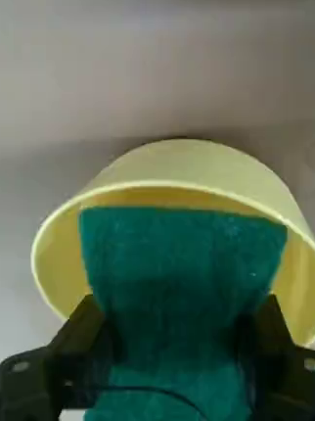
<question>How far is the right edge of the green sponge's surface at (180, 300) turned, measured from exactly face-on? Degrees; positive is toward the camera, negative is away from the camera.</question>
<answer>3</answer>
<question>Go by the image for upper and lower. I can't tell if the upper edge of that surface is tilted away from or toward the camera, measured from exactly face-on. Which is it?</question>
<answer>Toward the camera.</answer>
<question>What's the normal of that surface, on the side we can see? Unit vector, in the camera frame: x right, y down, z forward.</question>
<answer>(-0.10, 0.29, -0.95)</answer>
